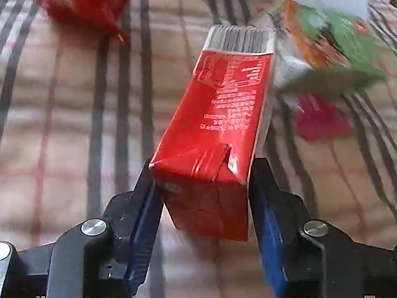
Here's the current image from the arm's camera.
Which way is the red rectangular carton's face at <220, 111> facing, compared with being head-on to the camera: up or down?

up

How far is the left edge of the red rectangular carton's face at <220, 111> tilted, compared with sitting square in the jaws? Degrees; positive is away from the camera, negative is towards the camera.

8

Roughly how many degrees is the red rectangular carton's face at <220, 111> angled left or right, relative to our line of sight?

7 degrees left

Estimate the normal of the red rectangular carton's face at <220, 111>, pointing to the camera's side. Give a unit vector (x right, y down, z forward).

(-0.14, -0.57, -0.81)

